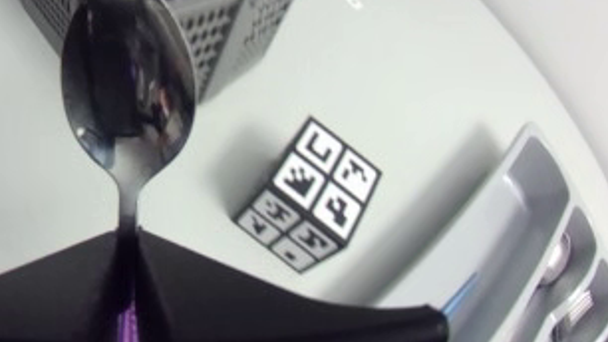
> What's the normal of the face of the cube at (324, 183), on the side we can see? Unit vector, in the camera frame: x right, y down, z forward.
x=0.43, y=-0.43, z=-0.80
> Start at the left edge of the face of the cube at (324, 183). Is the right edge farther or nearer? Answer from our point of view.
Farther.
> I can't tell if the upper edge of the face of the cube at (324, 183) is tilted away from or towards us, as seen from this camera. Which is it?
Away.
